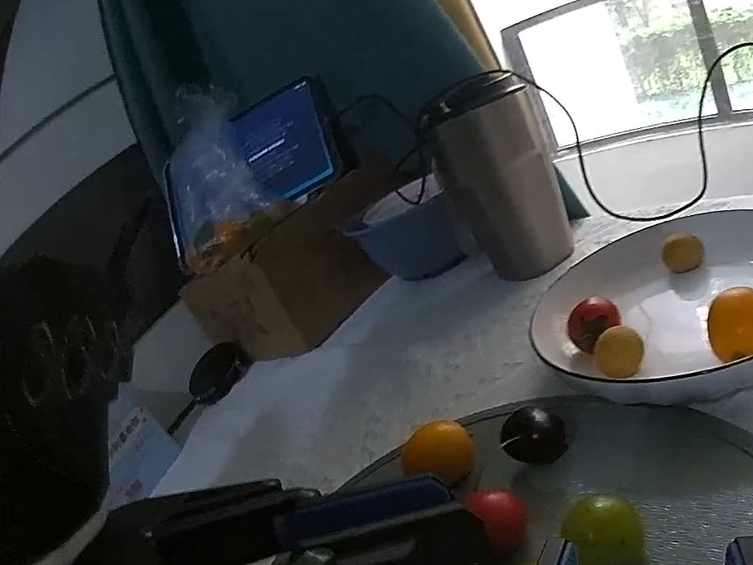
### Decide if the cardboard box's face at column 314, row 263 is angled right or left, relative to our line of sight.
Right

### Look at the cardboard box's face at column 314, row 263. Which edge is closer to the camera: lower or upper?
The lower edge

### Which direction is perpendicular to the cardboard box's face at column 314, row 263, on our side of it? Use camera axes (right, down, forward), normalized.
(0.64, -0.13, -0.76)

